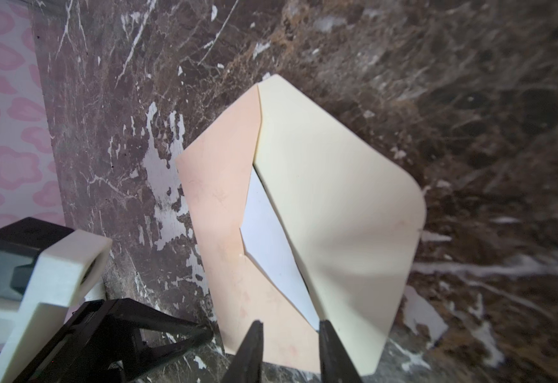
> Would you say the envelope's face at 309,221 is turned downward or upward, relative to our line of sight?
Down
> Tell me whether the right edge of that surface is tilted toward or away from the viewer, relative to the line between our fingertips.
Toward
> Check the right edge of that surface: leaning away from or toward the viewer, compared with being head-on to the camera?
Toward
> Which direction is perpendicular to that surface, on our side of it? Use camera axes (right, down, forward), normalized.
x=-0.60, y=0.12, z=-0.79
